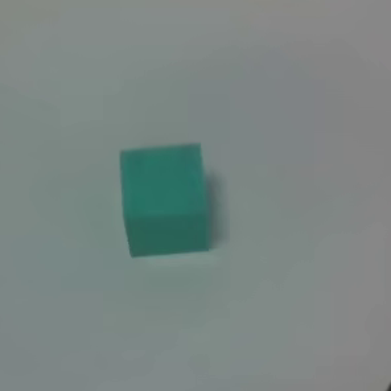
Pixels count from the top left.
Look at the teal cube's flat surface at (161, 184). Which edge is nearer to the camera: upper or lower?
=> Lower
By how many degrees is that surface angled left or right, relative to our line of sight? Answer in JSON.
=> {"direction": "left", "degrees": 4}
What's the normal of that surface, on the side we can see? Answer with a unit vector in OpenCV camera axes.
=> (-0.03, -0.52, -0.85)
